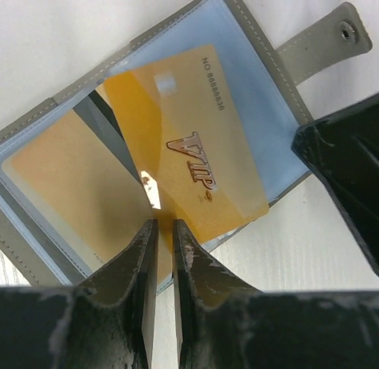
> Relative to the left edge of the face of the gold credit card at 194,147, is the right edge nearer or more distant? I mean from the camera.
More distant.
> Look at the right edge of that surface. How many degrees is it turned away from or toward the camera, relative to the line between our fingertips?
12° away from the camera.
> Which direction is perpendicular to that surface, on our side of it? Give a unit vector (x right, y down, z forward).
(0.27, 0.07, -0.96)
